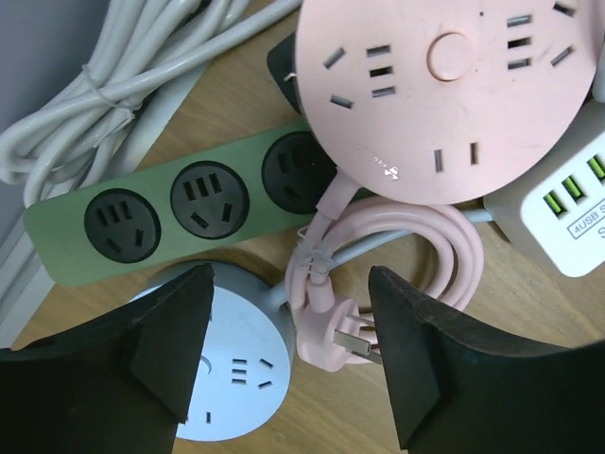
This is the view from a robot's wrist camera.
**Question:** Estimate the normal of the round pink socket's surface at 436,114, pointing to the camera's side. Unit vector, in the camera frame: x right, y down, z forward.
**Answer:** x=-0.03, y=0.35, z=-0.94

